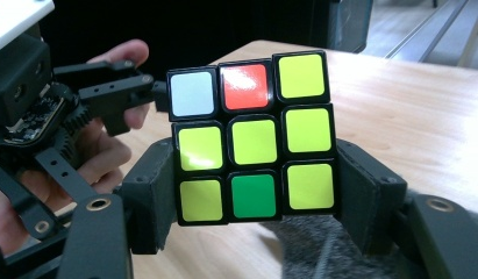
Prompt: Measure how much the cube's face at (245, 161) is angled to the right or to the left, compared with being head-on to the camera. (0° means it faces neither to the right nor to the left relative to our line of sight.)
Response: 0°

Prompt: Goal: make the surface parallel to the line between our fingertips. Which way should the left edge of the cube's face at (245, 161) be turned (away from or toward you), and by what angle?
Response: Turn it 4° toward me

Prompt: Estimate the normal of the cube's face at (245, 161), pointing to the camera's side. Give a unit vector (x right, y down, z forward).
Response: [-0.04, -0.03, -1.00]

